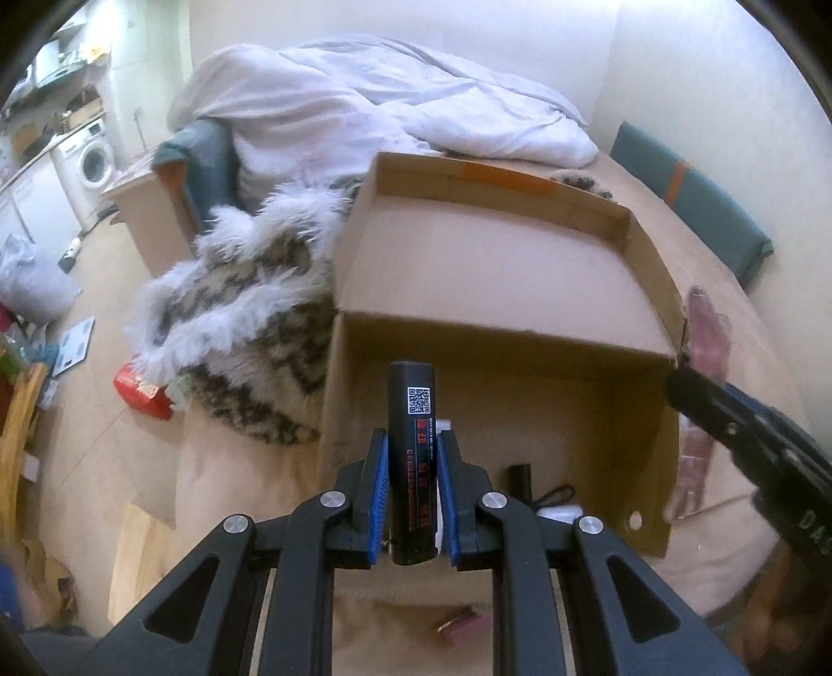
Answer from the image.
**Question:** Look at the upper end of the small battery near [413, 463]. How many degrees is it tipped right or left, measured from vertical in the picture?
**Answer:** 2 degrees left

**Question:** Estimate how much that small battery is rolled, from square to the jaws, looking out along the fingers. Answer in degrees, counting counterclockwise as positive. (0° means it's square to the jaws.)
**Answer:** 2

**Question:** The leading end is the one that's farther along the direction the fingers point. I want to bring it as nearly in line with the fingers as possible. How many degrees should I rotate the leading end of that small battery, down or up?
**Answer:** Turn it 63 degrees down

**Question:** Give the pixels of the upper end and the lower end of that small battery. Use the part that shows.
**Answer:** [410, 361] and [416, 564]

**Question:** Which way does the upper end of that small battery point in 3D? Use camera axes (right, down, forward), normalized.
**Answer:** [-0.03, -0.97, 0.25]

